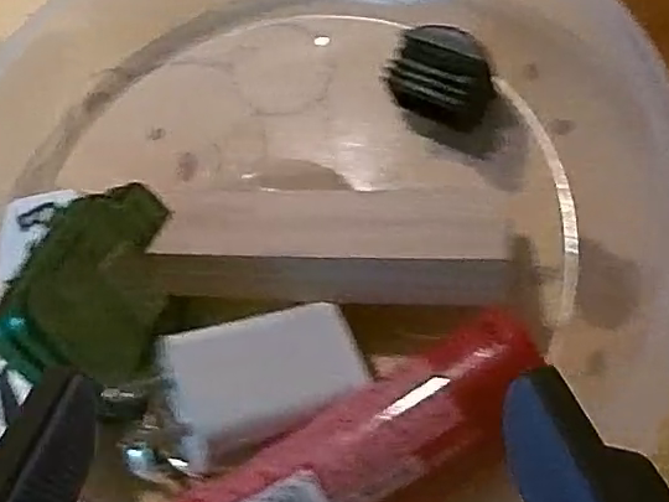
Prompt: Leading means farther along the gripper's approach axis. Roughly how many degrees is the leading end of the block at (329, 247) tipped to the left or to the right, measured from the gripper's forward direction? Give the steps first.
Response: Ends: left (147, 247); right (511, 245)
Axis, right to left (right, down, forward): x=-0.97, y=0.00, z=0.23
Fingers: x=-0.04, y=-0.34, z=0.94
Result: 75 degrees to the left

